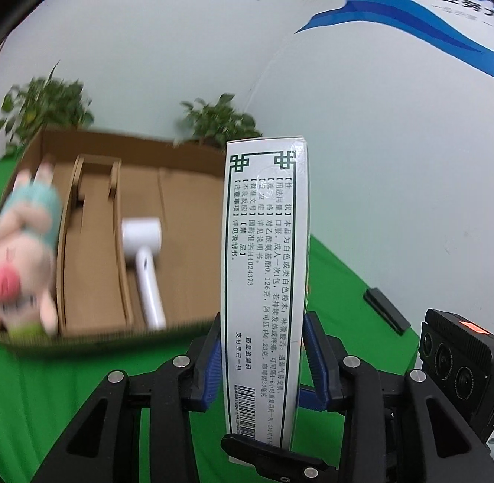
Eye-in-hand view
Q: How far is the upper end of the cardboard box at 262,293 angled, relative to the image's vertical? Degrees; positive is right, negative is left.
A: 1
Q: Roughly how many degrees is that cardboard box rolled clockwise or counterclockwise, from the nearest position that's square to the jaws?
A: 1 degree clockwise
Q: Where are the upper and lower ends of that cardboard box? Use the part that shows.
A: 265,136 and 261,449
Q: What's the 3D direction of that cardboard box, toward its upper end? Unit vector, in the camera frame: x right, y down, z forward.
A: (0.02, -1.00, 0.04)
